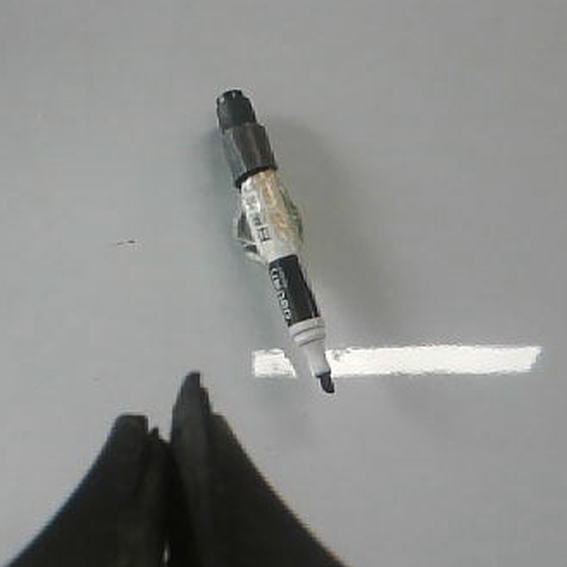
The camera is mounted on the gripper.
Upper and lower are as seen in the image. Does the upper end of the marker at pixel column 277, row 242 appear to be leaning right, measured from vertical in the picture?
Nope

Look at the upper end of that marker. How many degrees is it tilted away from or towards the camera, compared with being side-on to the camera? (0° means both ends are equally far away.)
Away by 15 deg

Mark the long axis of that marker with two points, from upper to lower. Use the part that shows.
column 228, row 91 and column 327, row 393

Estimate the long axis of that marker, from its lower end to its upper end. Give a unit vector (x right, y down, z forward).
(-0.30, -0.93, 0.20)

